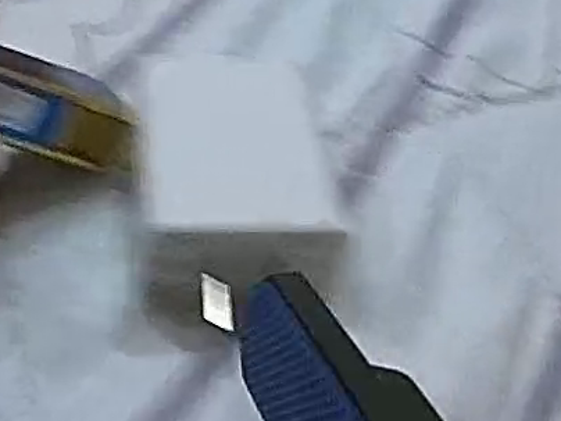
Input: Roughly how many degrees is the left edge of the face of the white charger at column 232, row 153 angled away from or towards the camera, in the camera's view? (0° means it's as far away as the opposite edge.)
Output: Towards by 9 degrees.
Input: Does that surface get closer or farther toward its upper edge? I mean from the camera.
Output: Farther.
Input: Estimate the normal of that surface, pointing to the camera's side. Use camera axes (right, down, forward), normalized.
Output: (0.15, -0.68, -0.72)
